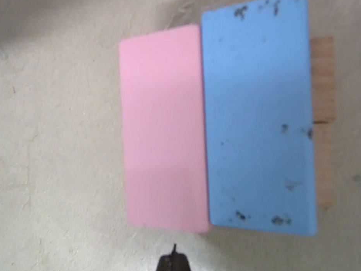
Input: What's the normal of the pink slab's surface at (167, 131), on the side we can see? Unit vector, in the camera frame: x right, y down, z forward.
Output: x=-0.35, y=0.06, z=-0.93
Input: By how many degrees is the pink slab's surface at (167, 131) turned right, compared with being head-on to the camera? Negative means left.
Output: -24
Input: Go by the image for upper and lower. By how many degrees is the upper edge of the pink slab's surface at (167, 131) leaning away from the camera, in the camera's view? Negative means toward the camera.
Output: -3
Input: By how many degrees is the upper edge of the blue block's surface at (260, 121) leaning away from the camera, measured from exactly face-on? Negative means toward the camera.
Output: -1
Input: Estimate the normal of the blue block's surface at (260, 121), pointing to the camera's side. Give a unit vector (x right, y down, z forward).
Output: x=-0.36, y=0.06, z=-0.93
